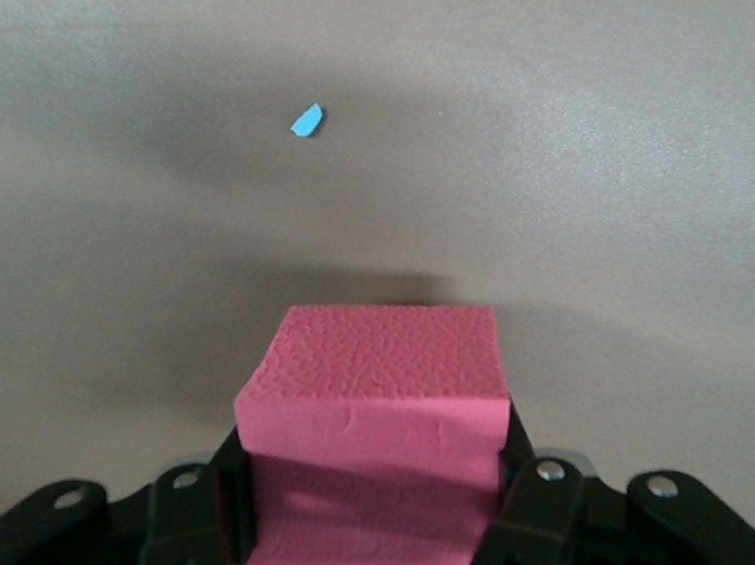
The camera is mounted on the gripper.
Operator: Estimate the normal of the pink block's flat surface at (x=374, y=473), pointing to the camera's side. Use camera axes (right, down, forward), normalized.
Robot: x=-0.10, y=0.27, z=-0.96
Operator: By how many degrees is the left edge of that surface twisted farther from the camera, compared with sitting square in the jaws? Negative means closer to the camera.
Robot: 2
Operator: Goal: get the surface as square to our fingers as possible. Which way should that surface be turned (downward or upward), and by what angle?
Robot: turn it upward by 1 degree
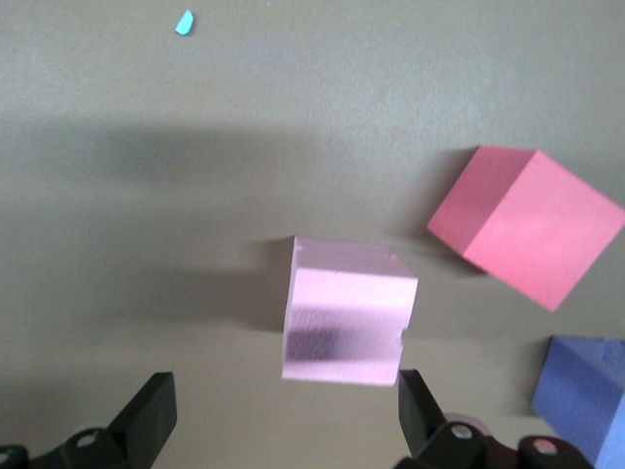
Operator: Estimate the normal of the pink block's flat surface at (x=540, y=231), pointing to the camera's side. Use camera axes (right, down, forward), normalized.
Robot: x=0.00, y=0.23, z=-0.97
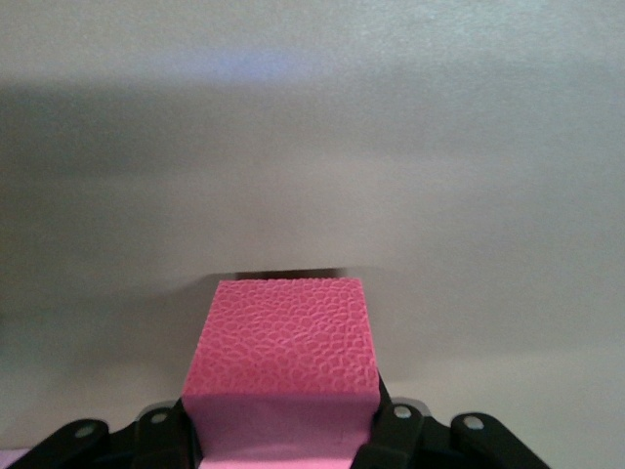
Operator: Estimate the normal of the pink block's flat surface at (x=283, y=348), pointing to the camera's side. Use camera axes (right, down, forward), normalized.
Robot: x=0.00, y=-0.87, z=-0.49
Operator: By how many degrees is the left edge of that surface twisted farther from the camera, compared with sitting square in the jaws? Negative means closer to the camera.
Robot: 0
